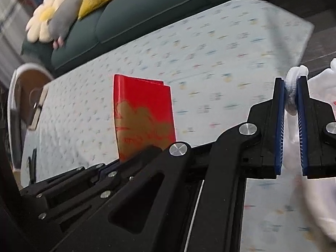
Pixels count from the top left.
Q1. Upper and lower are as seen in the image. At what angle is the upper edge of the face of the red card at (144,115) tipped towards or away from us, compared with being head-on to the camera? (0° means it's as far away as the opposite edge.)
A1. 2 degrees towards

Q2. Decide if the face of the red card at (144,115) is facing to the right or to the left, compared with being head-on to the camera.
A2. right

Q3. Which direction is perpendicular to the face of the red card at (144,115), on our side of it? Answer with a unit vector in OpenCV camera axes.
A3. (0.56, 0.05, -0.82)

